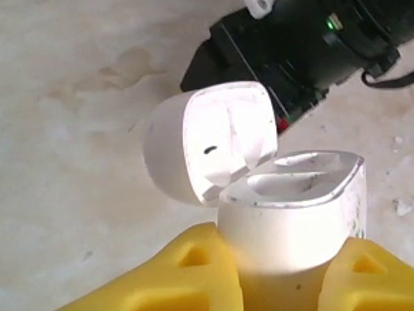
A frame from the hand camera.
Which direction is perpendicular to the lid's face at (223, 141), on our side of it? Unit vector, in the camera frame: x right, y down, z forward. (0.86, -0.14, -0.49)
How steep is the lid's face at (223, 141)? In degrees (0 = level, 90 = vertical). 44°
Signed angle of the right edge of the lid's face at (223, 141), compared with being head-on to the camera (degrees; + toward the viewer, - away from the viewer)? -62
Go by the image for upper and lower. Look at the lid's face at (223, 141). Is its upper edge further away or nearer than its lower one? further away
